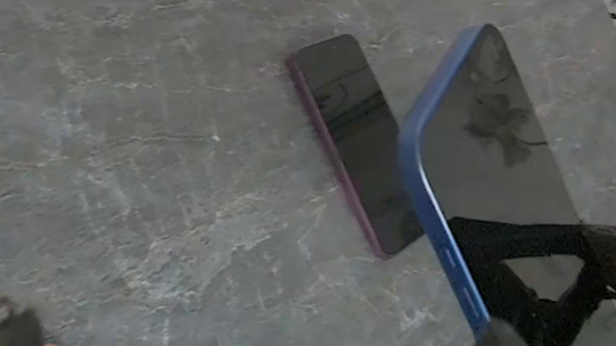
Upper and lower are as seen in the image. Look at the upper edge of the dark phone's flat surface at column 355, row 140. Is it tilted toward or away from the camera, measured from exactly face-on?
away from the camera
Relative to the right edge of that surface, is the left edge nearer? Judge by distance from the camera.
yes
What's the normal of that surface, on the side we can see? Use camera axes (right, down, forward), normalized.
[0.59, -0.29, -0.76]
